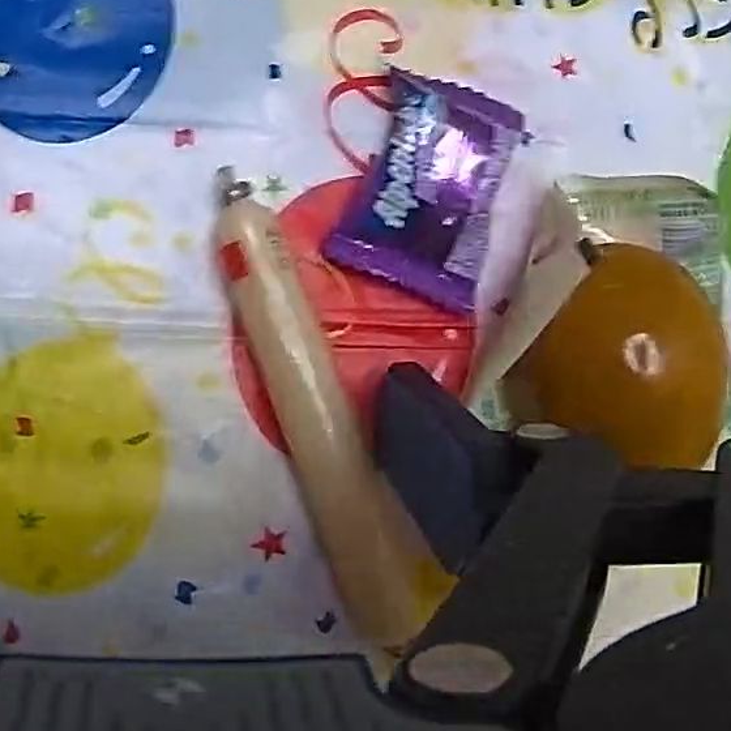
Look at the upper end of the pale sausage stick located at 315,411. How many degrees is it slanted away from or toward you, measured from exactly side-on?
Toward by 5 deg
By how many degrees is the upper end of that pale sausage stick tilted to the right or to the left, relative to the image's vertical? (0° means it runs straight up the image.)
Left by 21 deg
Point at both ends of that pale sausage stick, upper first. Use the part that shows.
221,172 and 407,649
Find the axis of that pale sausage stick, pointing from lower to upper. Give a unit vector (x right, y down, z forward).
[-0.37, -0.93, -0.05]
